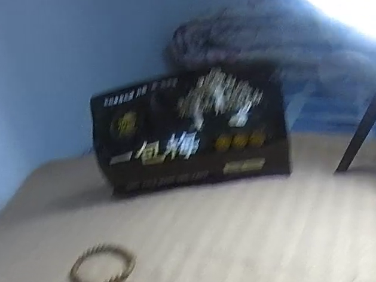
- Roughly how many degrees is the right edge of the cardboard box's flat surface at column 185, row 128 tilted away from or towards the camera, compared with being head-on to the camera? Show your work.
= Normal (right, down, forward): [-0.21, -0.05, -0.98]
Result: towards by 12°
